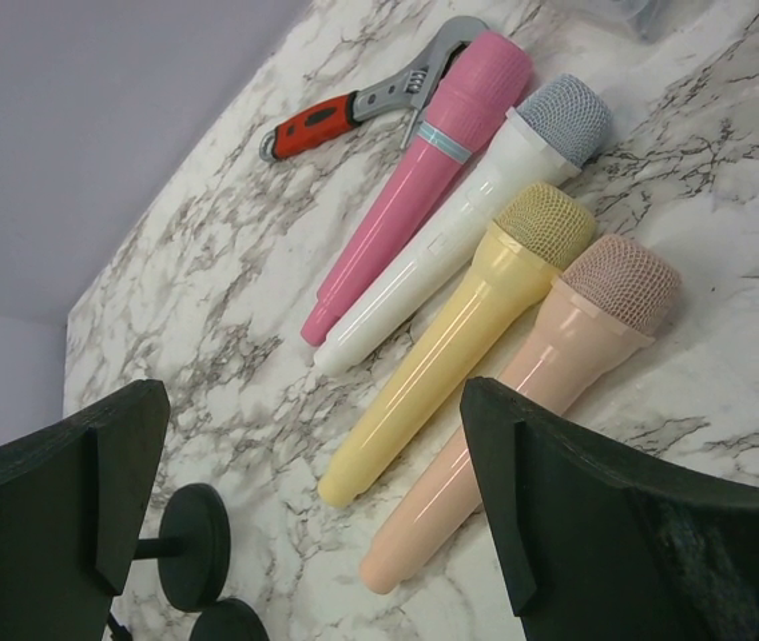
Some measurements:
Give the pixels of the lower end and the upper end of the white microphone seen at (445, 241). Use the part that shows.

(324, 373) and (586, 85)

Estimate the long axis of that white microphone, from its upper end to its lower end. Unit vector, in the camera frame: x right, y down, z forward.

x=-0.58, y=0.63, z=0.52

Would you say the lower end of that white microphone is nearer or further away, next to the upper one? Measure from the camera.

further away

